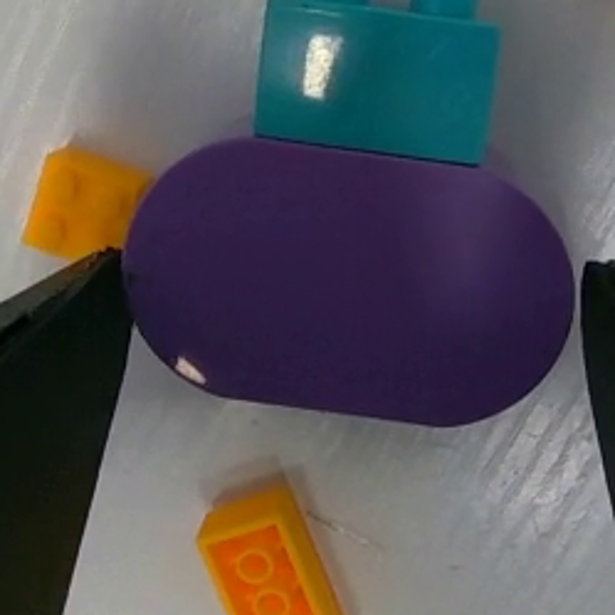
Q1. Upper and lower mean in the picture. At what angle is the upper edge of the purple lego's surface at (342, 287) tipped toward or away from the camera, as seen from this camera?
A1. 18° toward.

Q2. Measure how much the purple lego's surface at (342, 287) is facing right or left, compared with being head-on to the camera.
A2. 5° left.

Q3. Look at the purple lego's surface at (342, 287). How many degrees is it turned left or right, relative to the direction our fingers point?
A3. 2° left.

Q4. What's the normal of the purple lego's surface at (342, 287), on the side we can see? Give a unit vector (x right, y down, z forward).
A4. x=-0.12, y=0.32, z=-0.94

